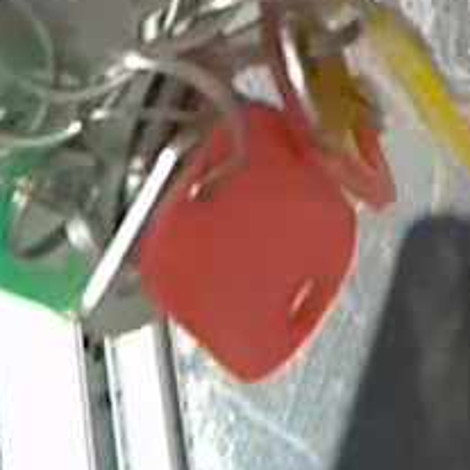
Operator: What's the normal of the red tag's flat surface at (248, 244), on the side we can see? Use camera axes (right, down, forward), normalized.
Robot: x=0.20, y=0.50, z=-0.84
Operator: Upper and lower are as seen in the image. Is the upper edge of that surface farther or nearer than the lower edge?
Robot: nearer
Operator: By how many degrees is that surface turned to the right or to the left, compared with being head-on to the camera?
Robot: 14° to the right
